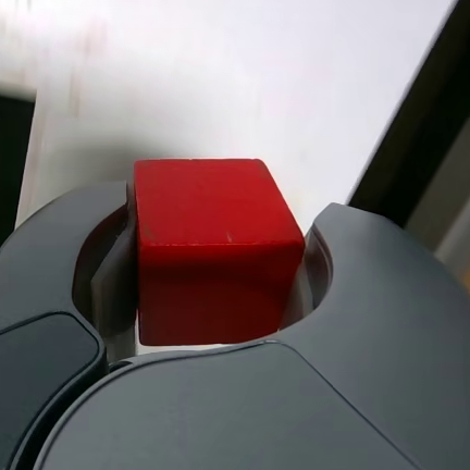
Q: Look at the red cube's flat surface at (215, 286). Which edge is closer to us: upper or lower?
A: the upper edge
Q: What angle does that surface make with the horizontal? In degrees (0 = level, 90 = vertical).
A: 20°
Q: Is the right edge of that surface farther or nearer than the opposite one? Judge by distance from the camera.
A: farther
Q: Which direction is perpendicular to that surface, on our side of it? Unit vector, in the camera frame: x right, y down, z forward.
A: (0.20, 0.59, -0.79)
